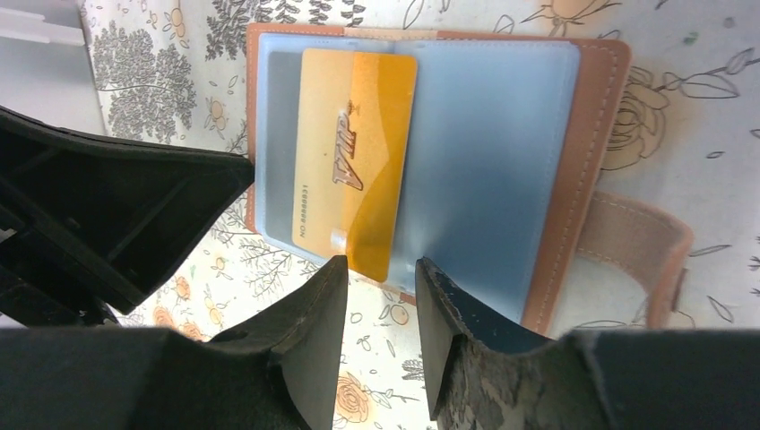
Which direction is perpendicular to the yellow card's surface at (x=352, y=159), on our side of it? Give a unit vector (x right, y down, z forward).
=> (-0.56, 0.20, -0.80)
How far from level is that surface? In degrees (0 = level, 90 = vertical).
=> 1 deg
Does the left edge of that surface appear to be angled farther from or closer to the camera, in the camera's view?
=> farther
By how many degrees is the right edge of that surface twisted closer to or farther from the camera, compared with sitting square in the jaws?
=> closer by 33 deg
